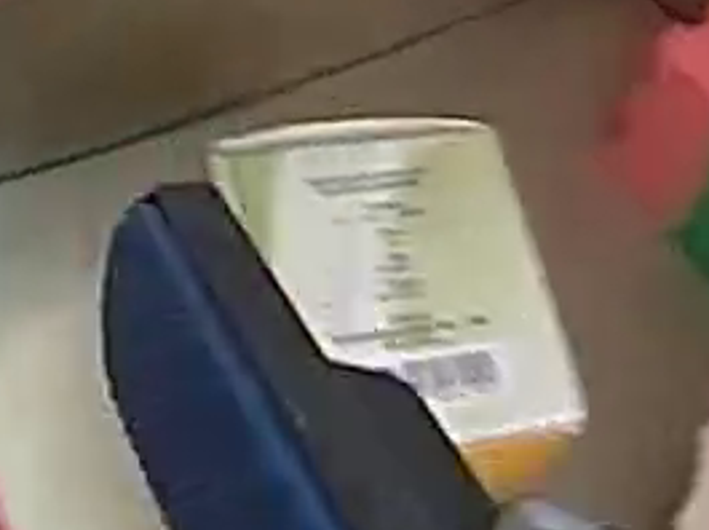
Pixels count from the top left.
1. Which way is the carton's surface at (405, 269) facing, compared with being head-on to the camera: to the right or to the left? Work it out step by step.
Normal (right, down, forward): [0.27, -0.53, -0.80]
Result: right
